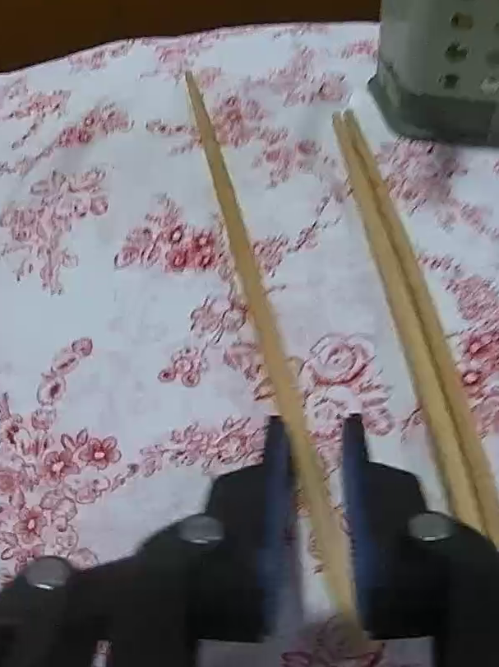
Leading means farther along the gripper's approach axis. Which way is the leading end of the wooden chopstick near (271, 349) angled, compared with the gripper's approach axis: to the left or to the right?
left
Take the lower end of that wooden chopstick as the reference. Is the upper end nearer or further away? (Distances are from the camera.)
further away
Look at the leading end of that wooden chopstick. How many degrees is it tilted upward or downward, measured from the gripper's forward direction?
38 degrees up
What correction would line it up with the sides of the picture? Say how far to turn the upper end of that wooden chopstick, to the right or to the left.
turn it 17 degrees right
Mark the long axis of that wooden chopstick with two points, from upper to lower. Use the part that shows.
(192, 71) and (361, 623)
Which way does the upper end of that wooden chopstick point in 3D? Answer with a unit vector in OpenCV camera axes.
x=-0.22, y=-0.79, z=0.57
